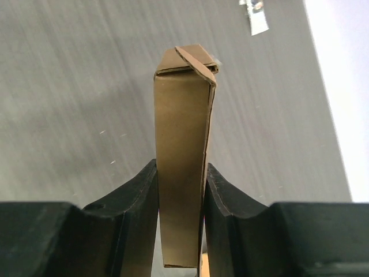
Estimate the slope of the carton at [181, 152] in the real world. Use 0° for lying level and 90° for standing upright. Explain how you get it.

Ends: lower [178, 267]; upper [183, 44]
Axis, upper to lower (right, down, forward): (-0.03, 0.90, 0.43)
Up: (0.56, -0.05, -0.83)
Result: 25°.

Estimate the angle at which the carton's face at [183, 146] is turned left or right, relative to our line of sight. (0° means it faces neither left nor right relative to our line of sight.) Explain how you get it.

Normal (right, down, forward): (-0.13, 0.43, -0.89)
Result: 9° left.

